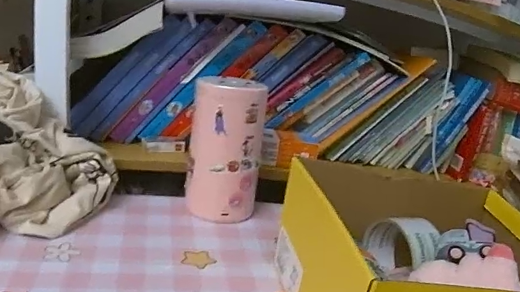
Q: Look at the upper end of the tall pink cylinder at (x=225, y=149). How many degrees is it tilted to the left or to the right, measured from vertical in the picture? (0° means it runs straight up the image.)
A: right by 6 degrees
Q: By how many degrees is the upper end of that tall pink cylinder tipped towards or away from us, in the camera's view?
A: towards by 16 degrees
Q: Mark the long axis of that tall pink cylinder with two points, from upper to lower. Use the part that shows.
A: (x=233, y=77) and (x=217, y=222)
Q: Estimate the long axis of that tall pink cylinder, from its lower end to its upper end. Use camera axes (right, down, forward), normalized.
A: (0.14, -0.96, -0.26)
